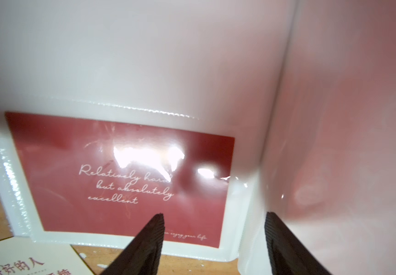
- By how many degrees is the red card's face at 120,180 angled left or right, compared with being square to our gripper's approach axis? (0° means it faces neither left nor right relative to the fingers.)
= 0 degrees
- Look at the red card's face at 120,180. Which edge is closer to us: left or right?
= right
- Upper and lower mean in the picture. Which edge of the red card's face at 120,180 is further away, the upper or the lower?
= lower
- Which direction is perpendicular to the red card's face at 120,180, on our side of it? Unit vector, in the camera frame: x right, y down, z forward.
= (-0.11, 0.37, -0.92)
